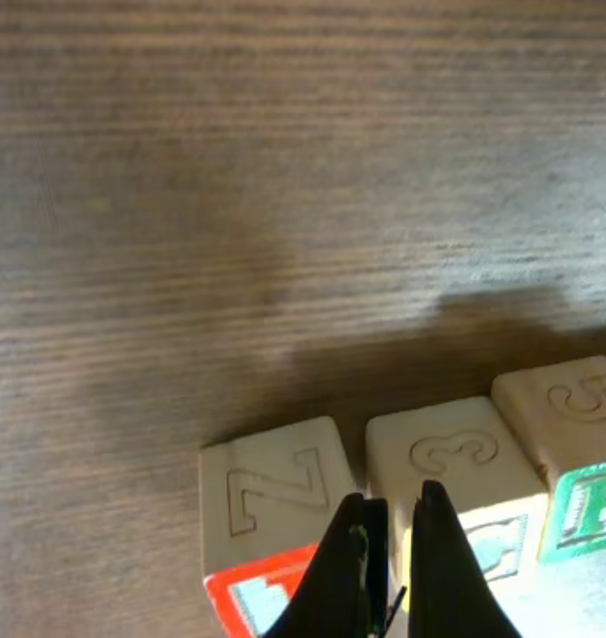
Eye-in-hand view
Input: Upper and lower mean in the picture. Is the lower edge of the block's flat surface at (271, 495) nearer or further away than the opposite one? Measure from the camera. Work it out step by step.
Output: Normal (right, down, forward): (-0.15, -0.75, -0.64)
Result: nearer
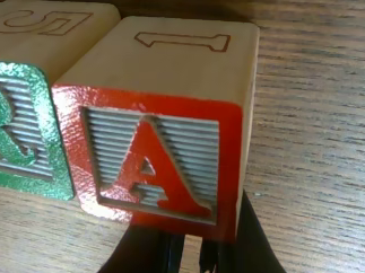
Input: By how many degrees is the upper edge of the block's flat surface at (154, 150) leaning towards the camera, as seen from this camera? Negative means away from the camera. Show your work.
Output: Normal (right, down, forward): (-0.22, 0.62, -0.76)
Result: 42
